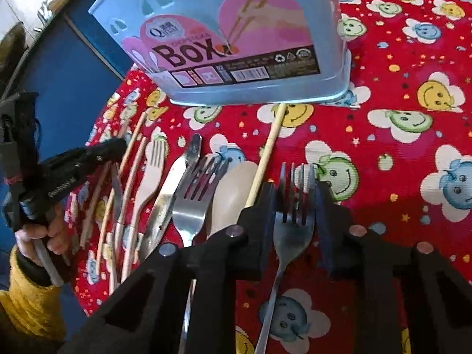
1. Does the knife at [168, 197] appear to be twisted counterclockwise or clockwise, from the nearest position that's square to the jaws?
clockwise
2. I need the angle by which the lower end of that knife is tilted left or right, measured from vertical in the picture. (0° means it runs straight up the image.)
left by 25°
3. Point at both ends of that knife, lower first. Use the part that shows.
[141, 261] and [200, 135]
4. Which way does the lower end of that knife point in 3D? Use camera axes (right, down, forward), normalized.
(-0.46, 0.89, -0.02)
